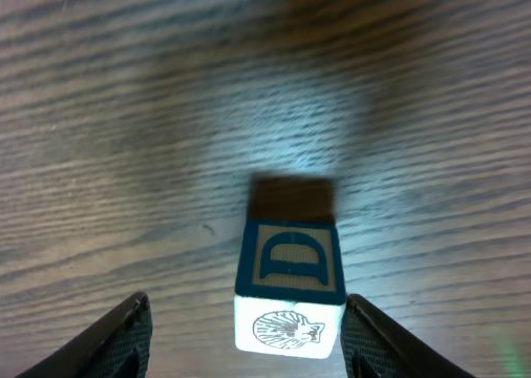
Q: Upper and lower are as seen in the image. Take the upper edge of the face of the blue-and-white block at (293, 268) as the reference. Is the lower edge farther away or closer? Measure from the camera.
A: closer
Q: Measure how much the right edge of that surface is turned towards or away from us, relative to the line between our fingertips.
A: towards by 3°
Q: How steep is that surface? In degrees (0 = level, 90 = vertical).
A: 87°
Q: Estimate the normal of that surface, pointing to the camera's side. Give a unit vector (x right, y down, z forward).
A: (0.00, -0.74, -0.67)
